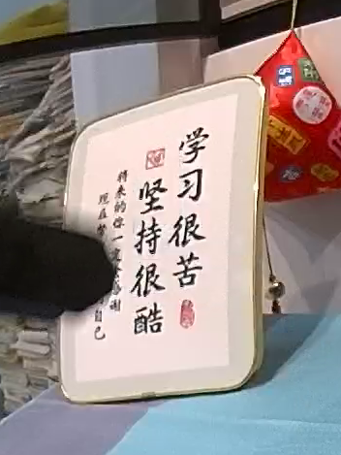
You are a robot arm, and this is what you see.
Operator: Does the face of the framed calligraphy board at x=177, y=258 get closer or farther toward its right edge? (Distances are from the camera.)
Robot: closer
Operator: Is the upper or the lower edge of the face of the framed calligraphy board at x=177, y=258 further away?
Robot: the upper edge
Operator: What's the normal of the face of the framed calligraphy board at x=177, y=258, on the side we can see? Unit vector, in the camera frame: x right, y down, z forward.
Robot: (-0.54, -0.24, -0.81)
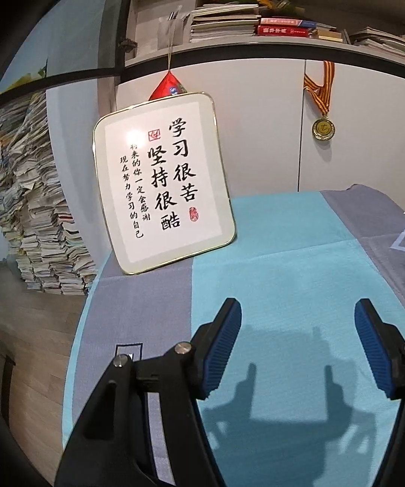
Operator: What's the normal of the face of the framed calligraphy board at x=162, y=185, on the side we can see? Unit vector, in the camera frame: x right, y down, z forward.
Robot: (0.08, 0.16, -0.98)
